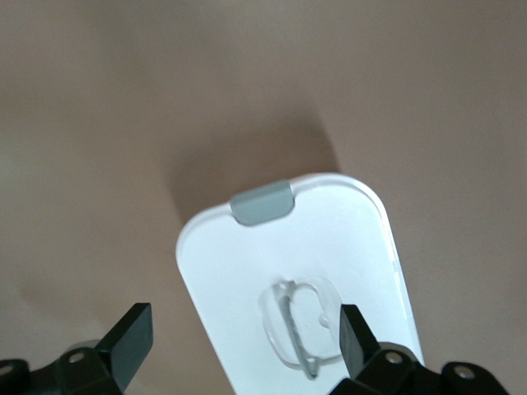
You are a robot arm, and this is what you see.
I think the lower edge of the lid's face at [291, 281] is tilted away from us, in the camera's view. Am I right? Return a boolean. True
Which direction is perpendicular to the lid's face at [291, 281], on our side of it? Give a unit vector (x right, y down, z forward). x=-0.07, y=0.28, z=-0.96
